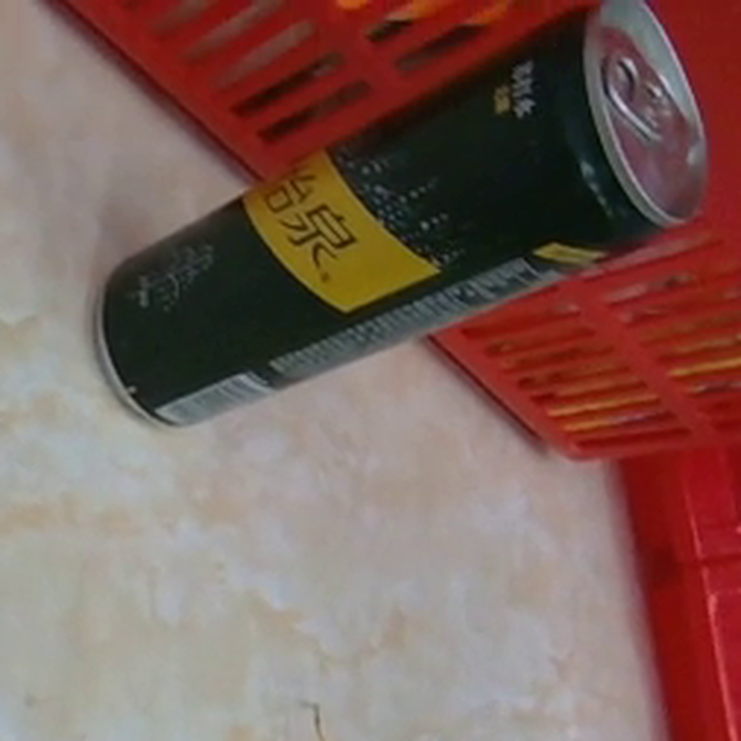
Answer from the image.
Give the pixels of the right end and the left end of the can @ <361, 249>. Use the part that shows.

<692, 91> and <104, 369>

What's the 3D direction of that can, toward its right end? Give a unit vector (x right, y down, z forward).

[0.84, -0.29, -0.46]

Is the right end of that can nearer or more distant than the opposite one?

nearer

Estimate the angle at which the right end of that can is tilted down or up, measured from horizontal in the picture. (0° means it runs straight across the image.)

25 degrees up

